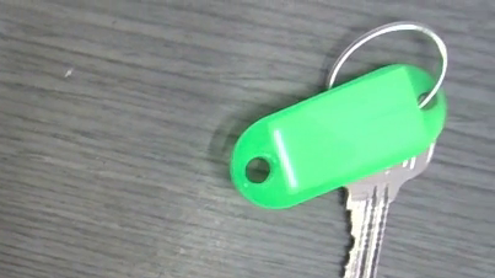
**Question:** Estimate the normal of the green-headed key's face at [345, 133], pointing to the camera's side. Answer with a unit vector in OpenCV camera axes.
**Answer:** [0.38, -0.10, -0.92]

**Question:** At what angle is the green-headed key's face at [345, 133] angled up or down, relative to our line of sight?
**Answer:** 6° up

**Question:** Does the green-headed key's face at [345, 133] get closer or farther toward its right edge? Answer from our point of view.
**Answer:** farther

